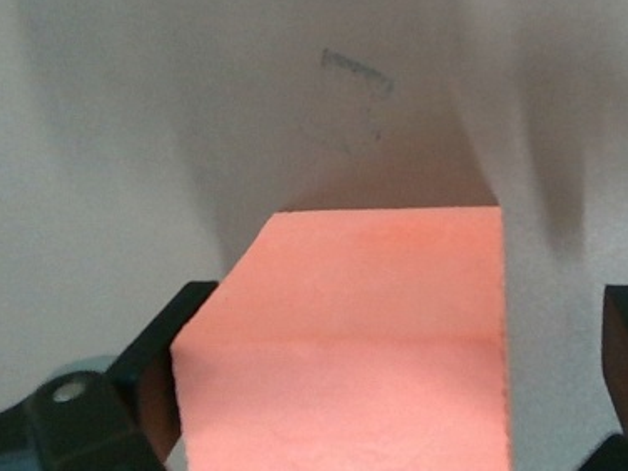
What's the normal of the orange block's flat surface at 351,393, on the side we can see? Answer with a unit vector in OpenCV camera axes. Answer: x=-0.24, y=0.40, z=-0.89
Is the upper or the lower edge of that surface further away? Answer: Lower
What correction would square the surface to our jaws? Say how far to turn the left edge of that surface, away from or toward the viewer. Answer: Turn it toward the viewer by 2°
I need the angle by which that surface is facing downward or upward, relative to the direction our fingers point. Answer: Down by 5°
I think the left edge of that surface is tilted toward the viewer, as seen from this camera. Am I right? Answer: Nope
